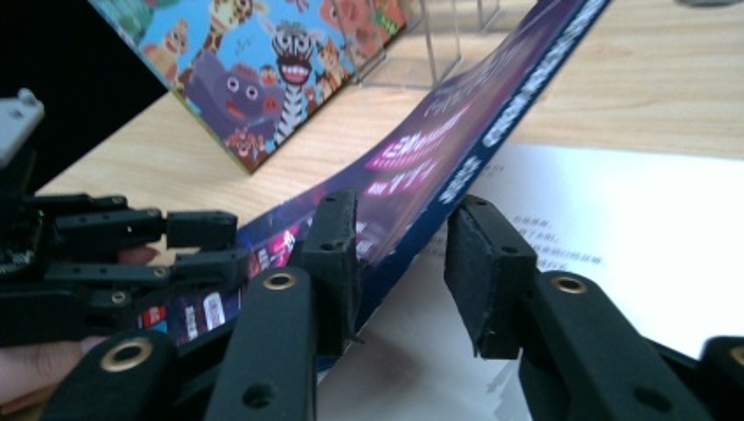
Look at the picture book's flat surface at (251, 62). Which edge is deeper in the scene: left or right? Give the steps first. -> Normal (right, down, forward): x=0.65, y=0.06, z=-0.76
Result: The right edge.
